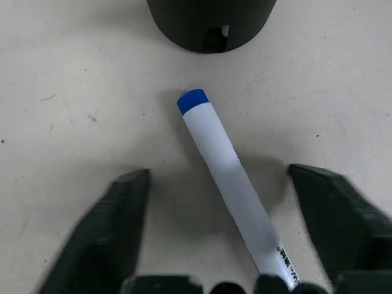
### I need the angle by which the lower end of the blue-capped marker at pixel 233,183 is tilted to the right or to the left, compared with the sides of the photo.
26° to the right

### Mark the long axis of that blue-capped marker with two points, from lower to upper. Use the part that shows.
285,291 and 189,91

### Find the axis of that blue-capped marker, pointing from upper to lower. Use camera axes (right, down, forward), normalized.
(0.42, 0.90, -0.15)

